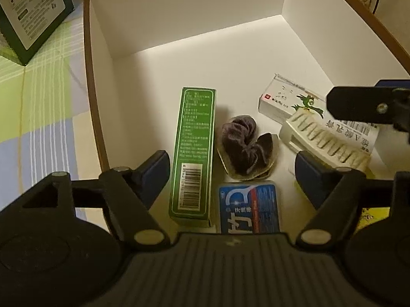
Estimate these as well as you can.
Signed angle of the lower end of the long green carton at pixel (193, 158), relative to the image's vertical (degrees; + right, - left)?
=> -5
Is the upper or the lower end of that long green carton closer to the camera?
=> lower
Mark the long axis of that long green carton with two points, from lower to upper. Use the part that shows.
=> (188, 229) and (199, 87)
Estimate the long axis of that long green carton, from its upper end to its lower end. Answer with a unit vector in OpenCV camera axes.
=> x=-0.07, y=0.94, z=-0.35
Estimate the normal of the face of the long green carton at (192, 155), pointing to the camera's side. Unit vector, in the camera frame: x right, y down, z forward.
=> x=-0.01, y=-0.35, z=-0.94
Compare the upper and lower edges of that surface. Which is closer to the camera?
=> lower
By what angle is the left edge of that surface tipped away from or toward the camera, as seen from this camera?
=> away by 3°
